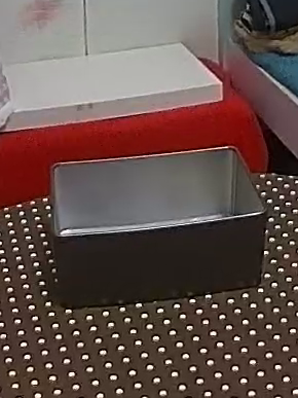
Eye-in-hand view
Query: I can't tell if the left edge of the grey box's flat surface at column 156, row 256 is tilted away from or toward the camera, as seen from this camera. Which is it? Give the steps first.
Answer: Normal (right, down, forward): [0.14, 0.57, -0.81]
Result: Toward.
